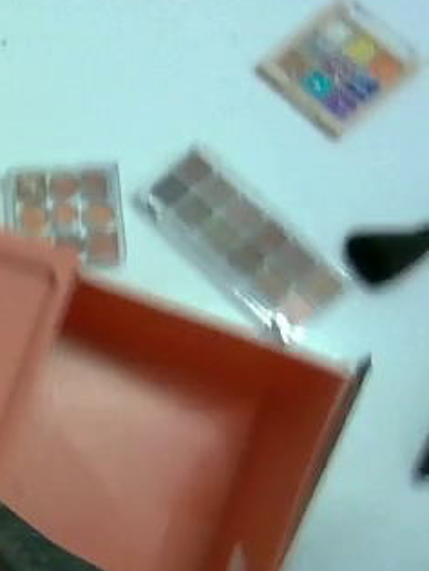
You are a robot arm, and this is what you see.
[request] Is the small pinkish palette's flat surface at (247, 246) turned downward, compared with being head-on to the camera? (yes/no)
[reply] No
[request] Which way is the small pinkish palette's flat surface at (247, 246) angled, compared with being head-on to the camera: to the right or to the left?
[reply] Right
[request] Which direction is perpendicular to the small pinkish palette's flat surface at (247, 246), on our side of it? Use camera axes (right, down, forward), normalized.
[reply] x=0.32, y=-0.34, z=-0.88
